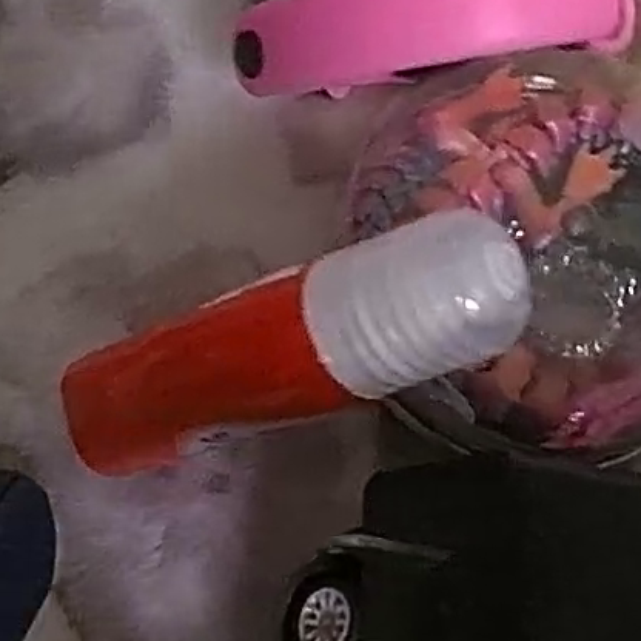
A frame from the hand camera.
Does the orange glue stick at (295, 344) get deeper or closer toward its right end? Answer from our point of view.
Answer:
Closer
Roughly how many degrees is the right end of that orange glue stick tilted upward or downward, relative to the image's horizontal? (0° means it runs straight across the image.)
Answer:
Upward by 21 degrees
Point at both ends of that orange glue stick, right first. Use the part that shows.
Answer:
(524, 256) and (66, 429)
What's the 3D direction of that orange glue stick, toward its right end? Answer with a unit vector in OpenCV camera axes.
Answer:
[0.83, -0.32, -0.46]
